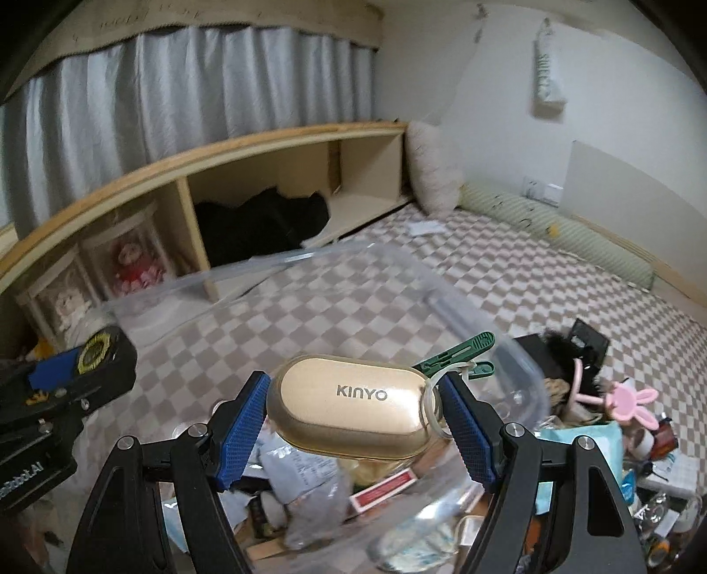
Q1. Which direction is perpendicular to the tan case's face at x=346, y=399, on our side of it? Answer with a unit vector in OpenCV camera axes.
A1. (0.07, -0.66, -0.74)

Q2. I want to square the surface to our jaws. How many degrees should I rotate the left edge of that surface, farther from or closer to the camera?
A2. turn it farther from the camera by 4°

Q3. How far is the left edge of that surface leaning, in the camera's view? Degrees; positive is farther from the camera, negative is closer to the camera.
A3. -3

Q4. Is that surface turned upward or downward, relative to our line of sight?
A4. upward

